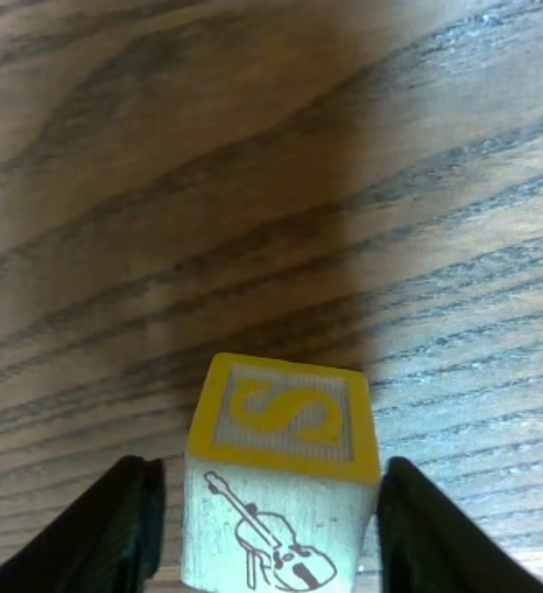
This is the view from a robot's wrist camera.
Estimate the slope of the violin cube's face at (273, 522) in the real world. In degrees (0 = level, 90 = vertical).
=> 8 deg.
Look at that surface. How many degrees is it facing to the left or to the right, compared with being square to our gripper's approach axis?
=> 6 deg left.
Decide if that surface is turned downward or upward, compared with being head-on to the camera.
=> Down.
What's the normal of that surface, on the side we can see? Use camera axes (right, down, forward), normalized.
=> (-0.07, 0.30, -0.95)
